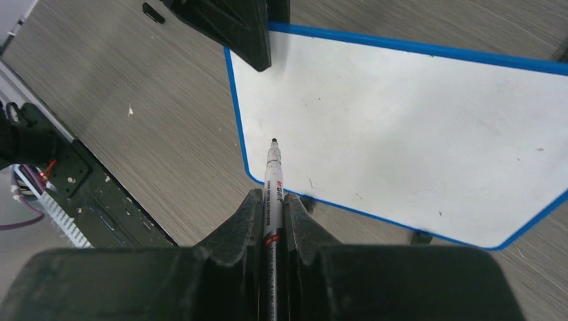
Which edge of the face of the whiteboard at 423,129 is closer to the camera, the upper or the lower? Upper.
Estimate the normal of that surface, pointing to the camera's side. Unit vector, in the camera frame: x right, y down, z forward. x=-0.40, y=0.70, z=-0.60
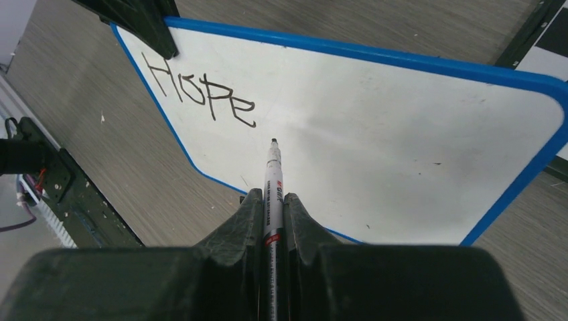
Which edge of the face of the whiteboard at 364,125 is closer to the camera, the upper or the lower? Upper.
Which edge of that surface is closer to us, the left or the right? Right.
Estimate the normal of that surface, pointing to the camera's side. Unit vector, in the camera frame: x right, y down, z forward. x=-0.46, y=0.72, z=-0.51
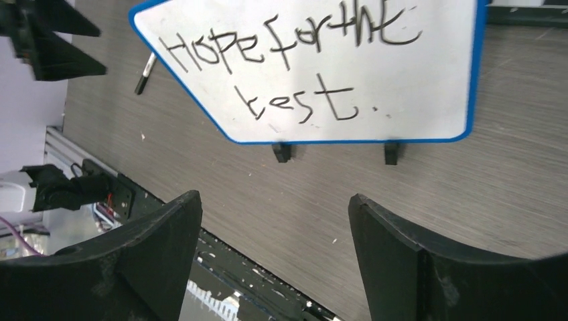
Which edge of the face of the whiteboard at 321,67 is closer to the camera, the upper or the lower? Upper.
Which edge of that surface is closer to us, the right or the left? Right.
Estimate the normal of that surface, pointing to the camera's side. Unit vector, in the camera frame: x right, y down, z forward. x=-0.30, y=0.82, z=-0.49
